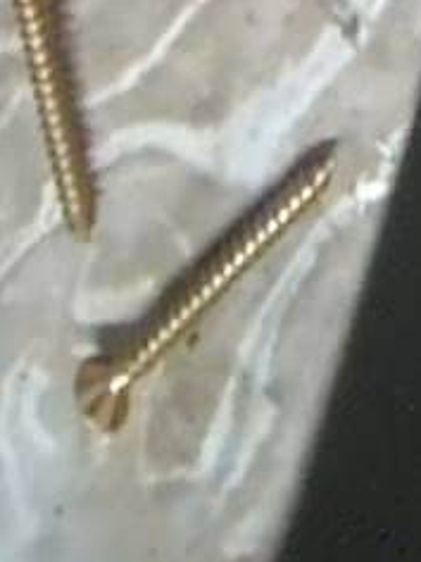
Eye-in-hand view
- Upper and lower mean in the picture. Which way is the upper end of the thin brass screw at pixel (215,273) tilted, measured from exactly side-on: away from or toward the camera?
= toward
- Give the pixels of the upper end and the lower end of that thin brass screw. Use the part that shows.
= (339,149) and (81,409)
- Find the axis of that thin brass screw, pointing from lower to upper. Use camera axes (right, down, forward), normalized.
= (0.60, -0.48, -0.64)
